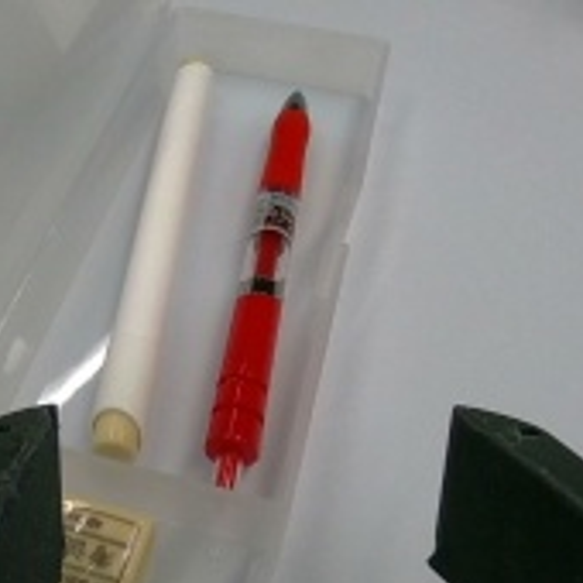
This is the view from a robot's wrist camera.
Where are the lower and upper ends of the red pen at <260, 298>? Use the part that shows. <224, 486> and <298, 94>
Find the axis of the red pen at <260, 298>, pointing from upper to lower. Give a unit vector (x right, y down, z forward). [-0.10, 0.70, -0.71]
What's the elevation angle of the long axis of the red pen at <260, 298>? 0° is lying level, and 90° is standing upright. 2 degrees
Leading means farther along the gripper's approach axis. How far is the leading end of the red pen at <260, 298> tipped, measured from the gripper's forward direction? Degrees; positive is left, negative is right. -14
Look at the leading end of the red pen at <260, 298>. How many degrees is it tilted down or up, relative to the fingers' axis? Up by 37 degrees
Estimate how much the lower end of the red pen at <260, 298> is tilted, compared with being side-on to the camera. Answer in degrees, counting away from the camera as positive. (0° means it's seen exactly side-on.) -48
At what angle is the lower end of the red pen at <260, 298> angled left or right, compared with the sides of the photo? Left by 11 degrees
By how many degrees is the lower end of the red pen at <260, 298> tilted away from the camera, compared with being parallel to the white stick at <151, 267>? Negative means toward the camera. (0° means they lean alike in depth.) -1
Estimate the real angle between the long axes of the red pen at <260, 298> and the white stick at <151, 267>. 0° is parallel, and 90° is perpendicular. 4 degrees
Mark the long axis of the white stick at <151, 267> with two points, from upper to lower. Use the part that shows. <195, 61> and <111, 457>
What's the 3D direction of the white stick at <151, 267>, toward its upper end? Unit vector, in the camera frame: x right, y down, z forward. [0.04, -0.72, 0.69]
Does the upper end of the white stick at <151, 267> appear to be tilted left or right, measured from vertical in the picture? Right
